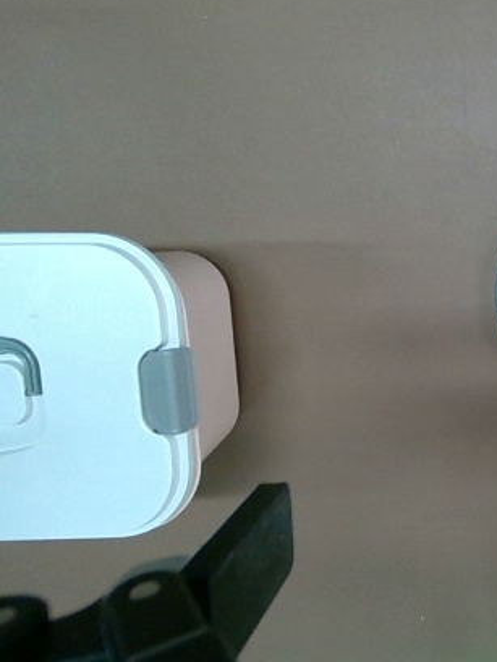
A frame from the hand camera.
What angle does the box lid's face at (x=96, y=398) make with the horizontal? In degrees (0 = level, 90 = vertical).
3 degrees
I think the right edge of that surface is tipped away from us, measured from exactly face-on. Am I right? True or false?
False
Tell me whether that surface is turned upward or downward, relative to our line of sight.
Down
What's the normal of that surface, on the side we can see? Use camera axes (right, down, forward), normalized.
x=-0.36, y=0.22, z=-0.91
